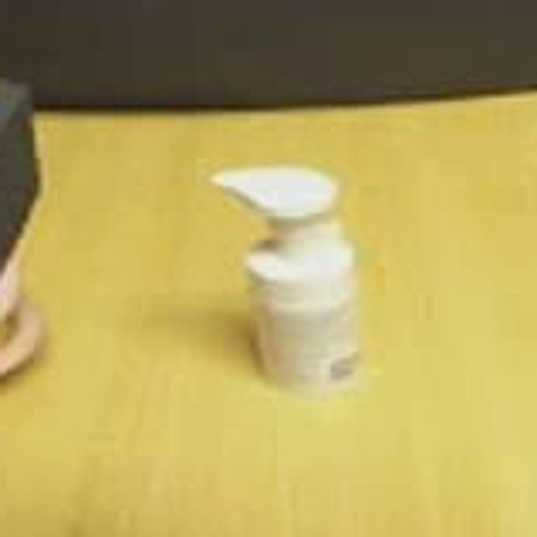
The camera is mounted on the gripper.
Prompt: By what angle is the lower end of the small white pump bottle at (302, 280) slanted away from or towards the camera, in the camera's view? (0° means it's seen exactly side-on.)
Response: 42 degrees away

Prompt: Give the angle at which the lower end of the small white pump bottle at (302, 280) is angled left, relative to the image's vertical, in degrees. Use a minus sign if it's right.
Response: -5

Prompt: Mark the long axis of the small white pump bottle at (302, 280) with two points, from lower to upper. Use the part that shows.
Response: (312, 394) and (292, 164)

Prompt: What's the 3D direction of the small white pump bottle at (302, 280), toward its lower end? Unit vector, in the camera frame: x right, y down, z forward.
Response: [0.07, 0.75, 0.65]

